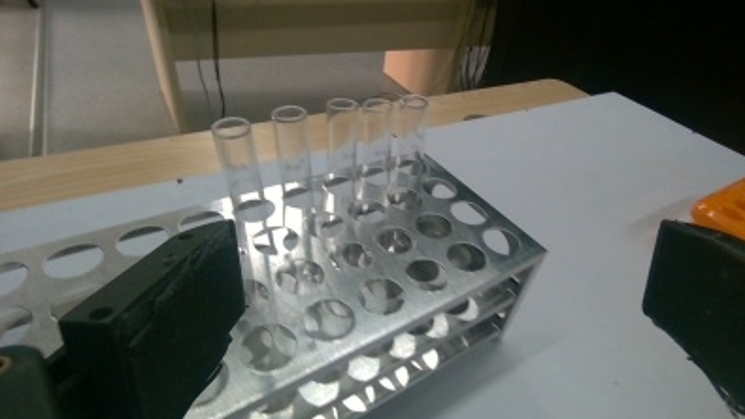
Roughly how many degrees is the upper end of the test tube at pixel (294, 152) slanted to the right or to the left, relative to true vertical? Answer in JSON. {"direction": "left", "degrees": 2}
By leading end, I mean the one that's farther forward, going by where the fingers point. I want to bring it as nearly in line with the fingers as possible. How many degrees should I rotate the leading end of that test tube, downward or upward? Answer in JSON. {"turn": "up", "degrees": 54}
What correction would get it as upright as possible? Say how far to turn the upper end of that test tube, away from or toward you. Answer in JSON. {"turn": "away", "degrees": 13}
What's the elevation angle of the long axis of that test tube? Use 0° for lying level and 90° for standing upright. 77°
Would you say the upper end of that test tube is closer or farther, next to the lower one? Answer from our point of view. Closer
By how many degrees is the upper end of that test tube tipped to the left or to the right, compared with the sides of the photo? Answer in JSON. {"direction": "left", "degrees": 4}
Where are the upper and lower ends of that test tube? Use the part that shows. (291, 106) and (297, 196)
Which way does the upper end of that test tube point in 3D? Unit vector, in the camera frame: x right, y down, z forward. [0.10, -0.61, -0.78]
